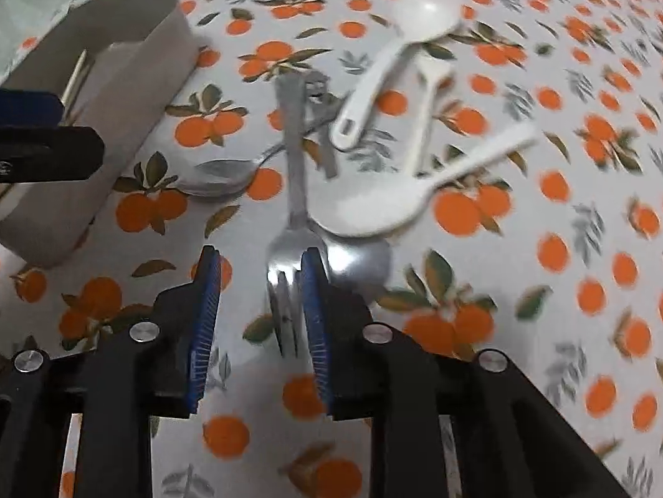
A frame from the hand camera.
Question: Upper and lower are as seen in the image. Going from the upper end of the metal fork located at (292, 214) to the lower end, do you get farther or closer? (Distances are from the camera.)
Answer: closer

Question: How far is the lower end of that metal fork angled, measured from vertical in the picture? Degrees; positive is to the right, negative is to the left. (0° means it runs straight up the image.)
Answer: -3

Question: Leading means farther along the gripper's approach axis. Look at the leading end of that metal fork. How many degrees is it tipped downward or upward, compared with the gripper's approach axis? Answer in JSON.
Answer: {"direction": "up", "degrees": 39}

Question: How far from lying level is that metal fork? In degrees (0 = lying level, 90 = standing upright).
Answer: 1°

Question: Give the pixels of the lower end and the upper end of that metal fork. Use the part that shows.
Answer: (282, 354) and (298, 73)

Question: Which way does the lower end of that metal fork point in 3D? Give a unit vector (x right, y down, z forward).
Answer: [0.00, 0.91, -0.40]

